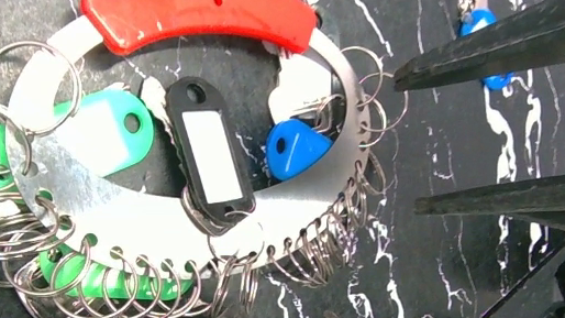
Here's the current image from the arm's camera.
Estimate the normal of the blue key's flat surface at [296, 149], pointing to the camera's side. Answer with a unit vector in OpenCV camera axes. (0.61, 0.00, -0.79)
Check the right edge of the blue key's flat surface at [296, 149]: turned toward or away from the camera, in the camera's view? away from the camera
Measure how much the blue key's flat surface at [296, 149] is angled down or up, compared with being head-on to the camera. 1° up
